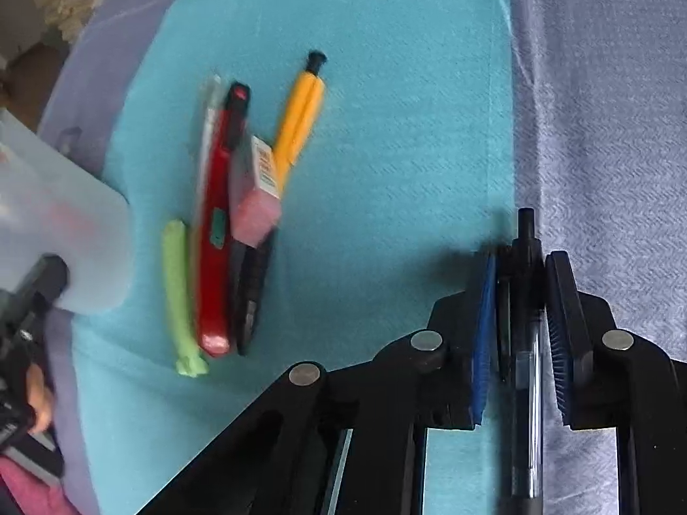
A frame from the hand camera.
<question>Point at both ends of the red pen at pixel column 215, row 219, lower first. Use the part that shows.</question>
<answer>column 216, row 356 and column 238, row 83</answer>
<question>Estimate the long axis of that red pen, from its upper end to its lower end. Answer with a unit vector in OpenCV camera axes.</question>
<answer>(0.02, 0.98, -0.20)</answer>
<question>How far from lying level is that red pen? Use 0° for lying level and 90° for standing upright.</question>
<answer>1 degree</answer>
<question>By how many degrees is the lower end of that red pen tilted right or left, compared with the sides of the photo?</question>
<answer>5 degrees left</answer>
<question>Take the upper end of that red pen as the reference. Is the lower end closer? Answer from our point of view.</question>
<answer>Yes</answer>
